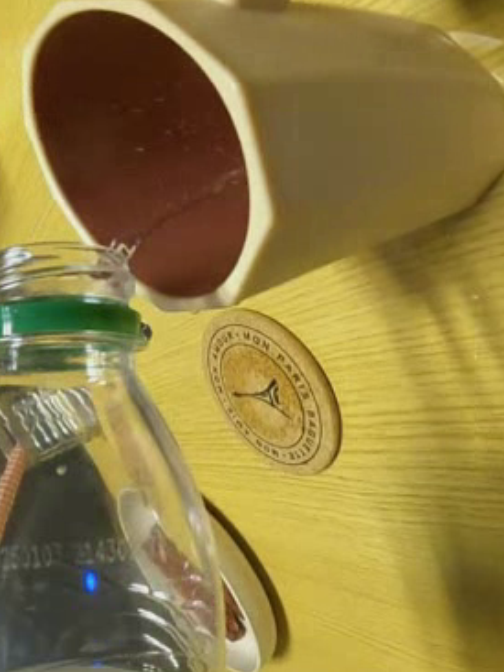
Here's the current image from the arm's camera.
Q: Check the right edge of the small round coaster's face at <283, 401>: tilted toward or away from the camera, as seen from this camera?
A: toward
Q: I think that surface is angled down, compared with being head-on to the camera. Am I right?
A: yes
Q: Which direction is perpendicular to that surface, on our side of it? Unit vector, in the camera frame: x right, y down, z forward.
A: [-0.74, 0.35, -0.57]
